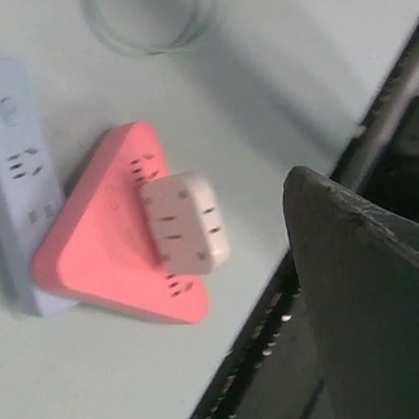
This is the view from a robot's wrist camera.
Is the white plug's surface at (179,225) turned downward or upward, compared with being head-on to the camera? downward
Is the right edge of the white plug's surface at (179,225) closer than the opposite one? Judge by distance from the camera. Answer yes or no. yes
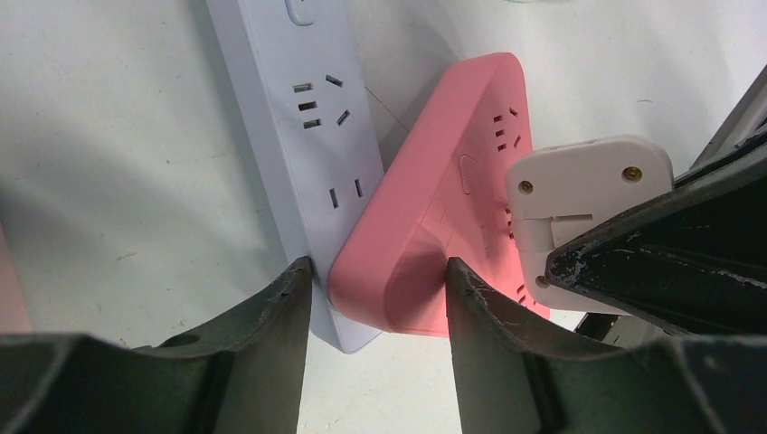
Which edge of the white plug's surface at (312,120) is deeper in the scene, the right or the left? the right edge
